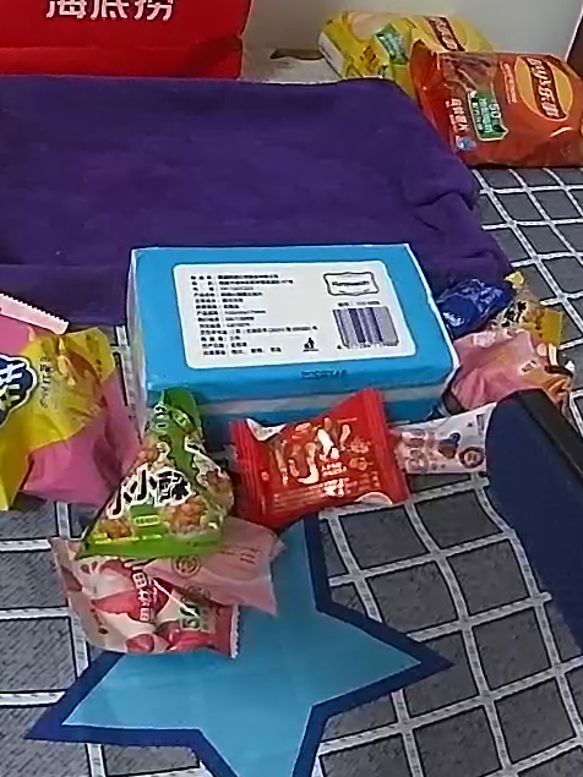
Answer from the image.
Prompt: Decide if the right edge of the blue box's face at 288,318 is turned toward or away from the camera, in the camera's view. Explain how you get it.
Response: Normal (right, down, forward): x=0.21, y=-0.54, z=-0.81
Result: Away from the camera.

